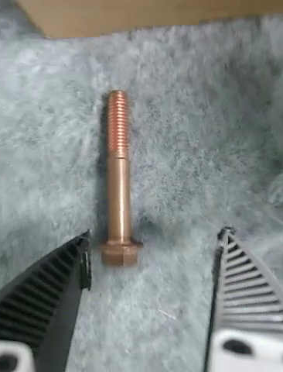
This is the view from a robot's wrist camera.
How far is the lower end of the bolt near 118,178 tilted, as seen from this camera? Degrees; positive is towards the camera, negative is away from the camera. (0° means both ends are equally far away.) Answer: 4
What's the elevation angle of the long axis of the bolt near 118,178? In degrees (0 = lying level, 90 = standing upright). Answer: 2 degrees.
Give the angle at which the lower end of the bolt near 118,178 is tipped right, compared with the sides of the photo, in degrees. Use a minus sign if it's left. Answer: 1
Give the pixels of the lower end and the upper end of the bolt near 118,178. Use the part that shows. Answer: 120,265 and 116,90
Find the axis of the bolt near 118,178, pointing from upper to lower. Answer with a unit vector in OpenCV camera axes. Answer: (0.03, 1.00, -0.04)
